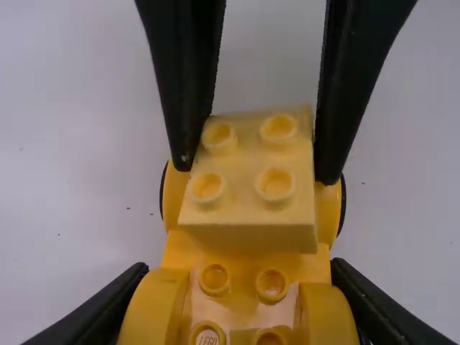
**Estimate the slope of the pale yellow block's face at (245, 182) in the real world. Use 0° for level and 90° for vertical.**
7 degrees

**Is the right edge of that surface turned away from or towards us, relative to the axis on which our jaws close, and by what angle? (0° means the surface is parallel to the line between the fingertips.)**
8 degrees towards

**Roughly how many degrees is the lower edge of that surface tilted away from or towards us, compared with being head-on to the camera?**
26 degrees towards

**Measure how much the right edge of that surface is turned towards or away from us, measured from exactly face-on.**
7 degrees towards

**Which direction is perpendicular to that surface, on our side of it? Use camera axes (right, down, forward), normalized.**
(-0.16, -0.47, -0.87)

